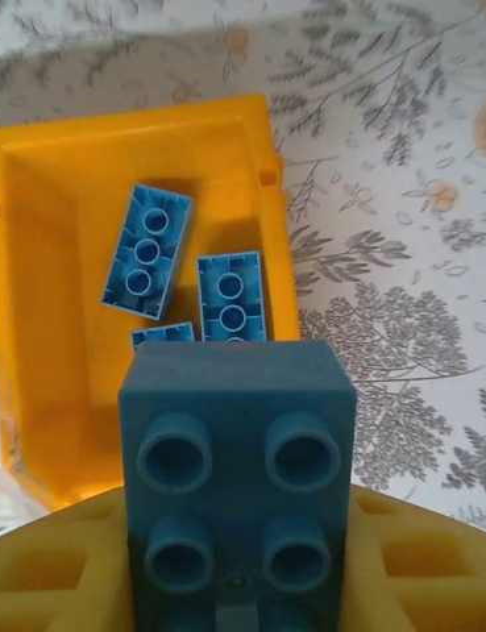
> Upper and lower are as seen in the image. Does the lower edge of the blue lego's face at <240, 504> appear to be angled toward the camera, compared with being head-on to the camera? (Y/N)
N
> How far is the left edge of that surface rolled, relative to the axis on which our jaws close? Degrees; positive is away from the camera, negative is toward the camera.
1
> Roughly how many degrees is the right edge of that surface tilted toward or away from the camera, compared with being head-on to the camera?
1° away
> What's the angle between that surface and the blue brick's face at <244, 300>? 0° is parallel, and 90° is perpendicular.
20°
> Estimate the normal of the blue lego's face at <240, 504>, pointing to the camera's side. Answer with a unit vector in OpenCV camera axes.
[0.02, 0.22, -0.98]
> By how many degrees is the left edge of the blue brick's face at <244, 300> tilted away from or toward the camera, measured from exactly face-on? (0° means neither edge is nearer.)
8° away
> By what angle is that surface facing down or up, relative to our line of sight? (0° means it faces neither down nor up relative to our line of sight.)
7° up
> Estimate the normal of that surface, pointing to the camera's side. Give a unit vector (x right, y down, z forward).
[-0.13, -0.09, -0.99]
